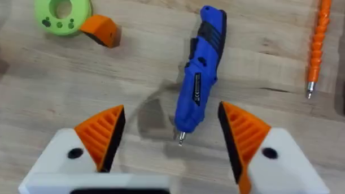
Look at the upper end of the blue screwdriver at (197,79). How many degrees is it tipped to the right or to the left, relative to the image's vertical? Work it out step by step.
Ends: upper (217,7); lower (179,145)
Result: 16° right.
